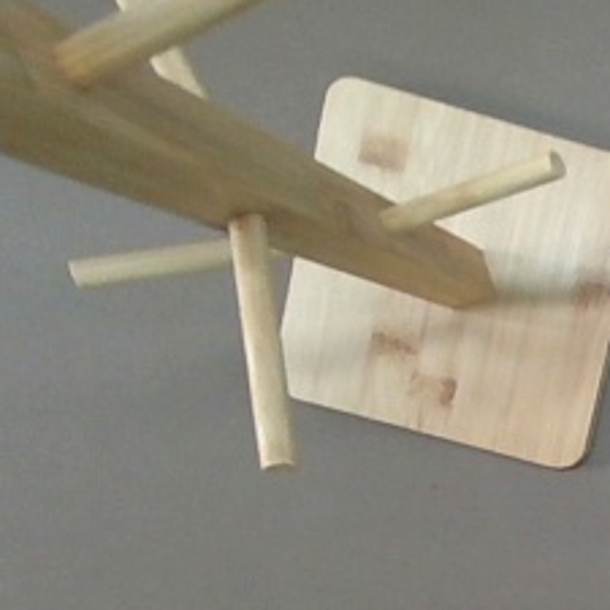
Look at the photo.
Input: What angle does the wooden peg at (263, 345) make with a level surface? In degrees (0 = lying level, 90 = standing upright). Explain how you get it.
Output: Ends: upper (244, 214); lower (281, 468)
Axis, lower to upper (right, down, forward): x=-0.07, y=-0.87, z=0.49
Up: x=-0.43, y=-0.10, z=-0.90
Result: 19 degrees.
